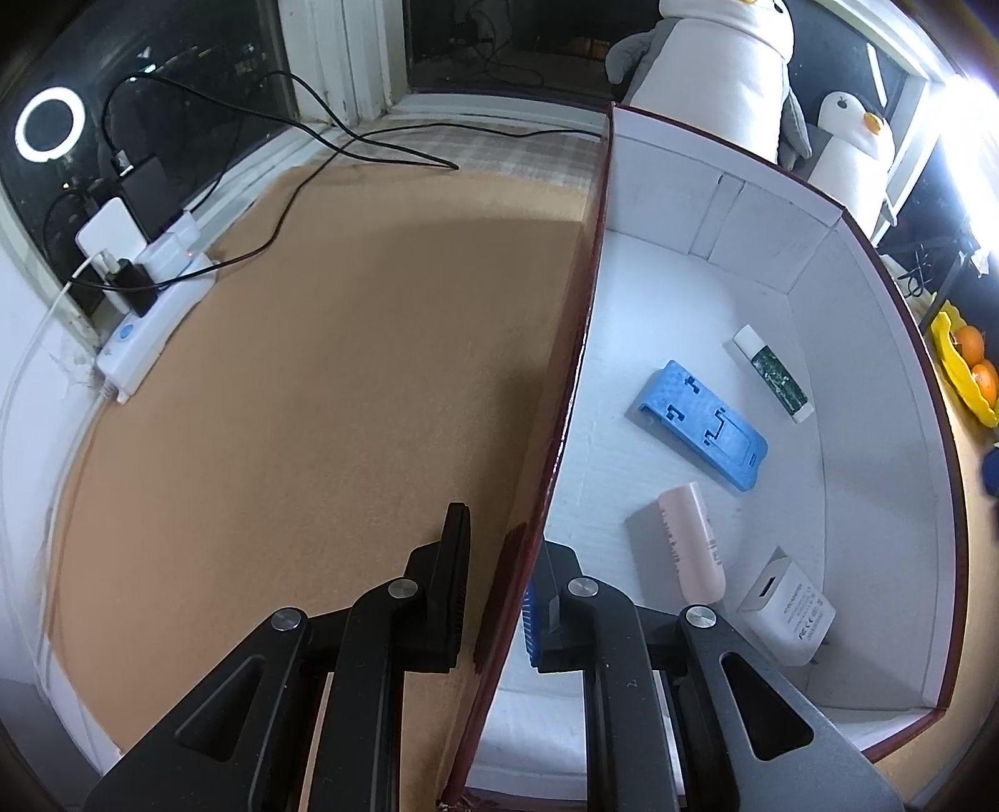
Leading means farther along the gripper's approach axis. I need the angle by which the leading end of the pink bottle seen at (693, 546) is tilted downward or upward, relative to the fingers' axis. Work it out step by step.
Ends: upper (674, 487); lower (709, 604)
Axis, lower to upper (right, down, forward): [-0.18, -0.84, 0.52]
Fingers: [-0.03, -0.24, 0.97]
Result: 44° up
